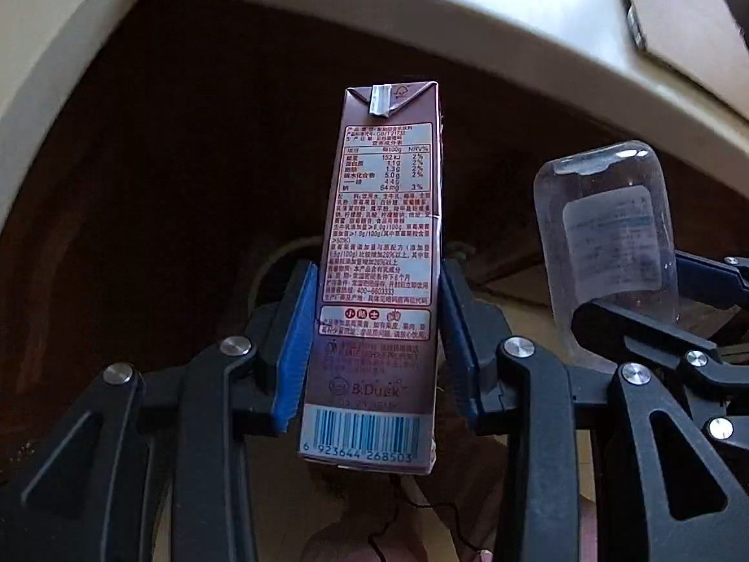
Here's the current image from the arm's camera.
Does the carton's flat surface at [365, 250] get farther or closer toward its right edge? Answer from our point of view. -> Closer.
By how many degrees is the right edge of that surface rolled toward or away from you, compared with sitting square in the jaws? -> Toward me by 9 deg.
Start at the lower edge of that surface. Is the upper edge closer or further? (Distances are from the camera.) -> Further.
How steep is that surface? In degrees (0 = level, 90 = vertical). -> 17 deg.
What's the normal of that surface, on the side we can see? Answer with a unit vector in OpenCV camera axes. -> [-0.13, -0.25, -0.96]
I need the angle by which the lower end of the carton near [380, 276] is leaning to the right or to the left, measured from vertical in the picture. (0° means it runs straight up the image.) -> To the left by 5 deg.
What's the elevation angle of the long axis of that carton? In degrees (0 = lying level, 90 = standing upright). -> 6 deg.
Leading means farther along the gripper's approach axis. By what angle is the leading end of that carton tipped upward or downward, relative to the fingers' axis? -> Upward by 45 deg.
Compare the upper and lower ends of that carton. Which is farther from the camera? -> The upper end.
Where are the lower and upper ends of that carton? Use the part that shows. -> [360, 470] and [396, 78]
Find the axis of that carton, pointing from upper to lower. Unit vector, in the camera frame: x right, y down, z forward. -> [-0.09, 0.97, -0.24]
